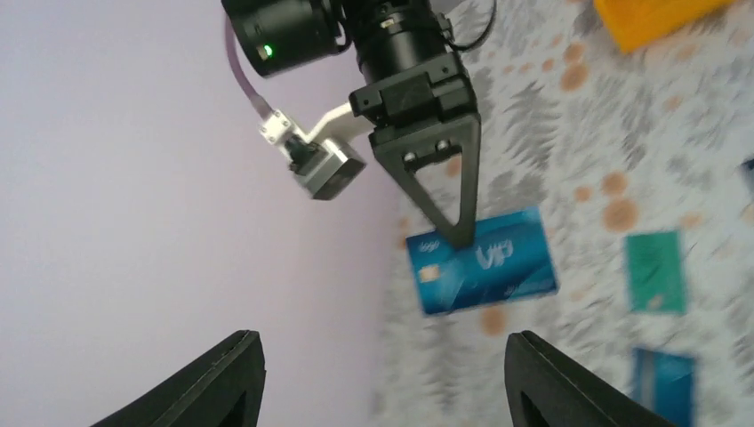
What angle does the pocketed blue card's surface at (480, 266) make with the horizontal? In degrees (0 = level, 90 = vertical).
42°
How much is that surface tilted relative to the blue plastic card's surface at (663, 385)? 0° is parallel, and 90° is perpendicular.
42°
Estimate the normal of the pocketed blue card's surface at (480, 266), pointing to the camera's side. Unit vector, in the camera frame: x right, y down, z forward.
x=-0.27, y=-0.05, z=-0.96
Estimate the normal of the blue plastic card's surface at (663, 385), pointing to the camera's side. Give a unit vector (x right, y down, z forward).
x=-0.80, y=-0.25, z=-0.54
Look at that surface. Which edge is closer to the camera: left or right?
right
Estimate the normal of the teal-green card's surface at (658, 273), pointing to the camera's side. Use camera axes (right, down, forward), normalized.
x=-0.81, y=-0.23, z=-0.53
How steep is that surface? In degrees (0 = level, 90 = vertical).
0°
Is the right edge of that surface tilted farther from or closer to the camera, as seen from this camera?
closer
